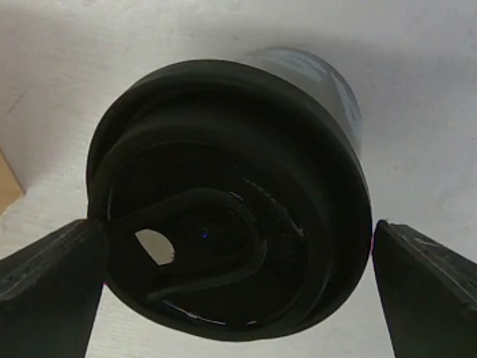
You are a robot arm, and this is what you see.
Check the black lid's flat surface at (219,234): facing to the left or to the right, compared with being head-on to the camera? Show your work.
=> Normal (right, down, forward): x=-0.21, y=0.46, z=-0.86
Result: Left
